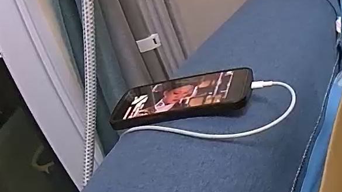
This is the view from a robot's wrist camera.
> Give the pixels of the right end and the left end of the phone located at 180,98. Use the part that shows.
253,86 and 108,114
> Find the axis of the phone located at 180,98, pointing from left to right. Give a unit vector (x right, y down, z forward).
x=0.93, y=-0.15, z=-0.32
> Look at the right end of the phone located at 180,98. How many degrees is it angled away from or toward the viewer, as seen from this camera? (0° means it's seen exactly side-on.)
Toward by 18 degrees.
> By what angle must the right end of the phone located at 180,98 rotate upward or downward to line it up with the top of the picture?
Turn it down by 11 degrees.
